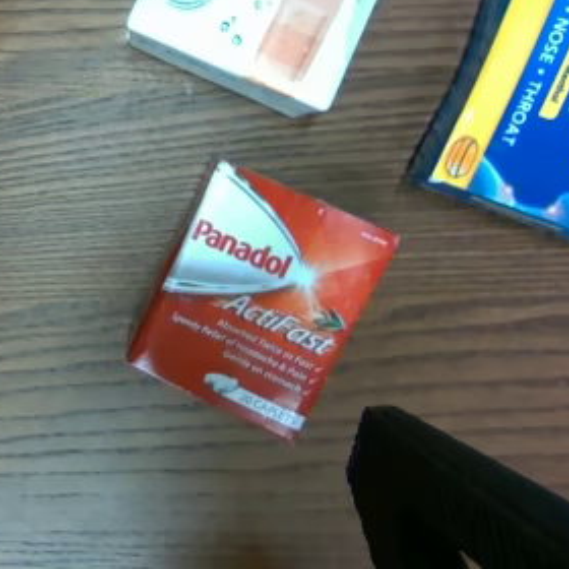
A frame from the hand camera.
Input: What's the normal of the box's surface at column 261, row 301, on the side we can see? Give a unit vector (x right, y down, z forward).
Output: (0.17, 0.16, -0.97)
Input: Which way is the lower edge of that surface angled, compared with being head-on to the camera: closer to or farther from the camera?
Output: farther from the camera
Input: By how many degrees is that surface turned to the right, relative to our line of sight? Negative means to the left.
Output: 8
